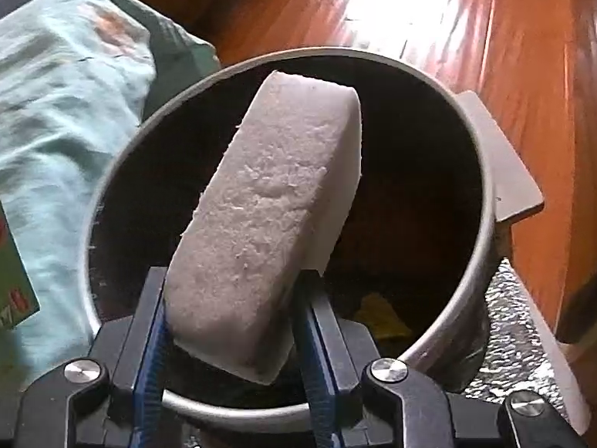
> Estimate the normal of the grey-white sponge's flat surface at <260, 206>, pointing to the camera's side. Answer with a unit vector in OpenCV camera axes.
x=-0.11, y=-0.46, z=-0.88
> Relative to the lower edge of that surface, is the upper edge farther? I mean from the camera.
Yes
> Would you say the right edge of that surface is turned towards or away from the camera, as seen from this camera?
Towards the camera
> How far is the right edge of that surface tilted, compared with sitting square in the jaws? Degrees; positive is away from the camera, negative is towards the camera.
-14
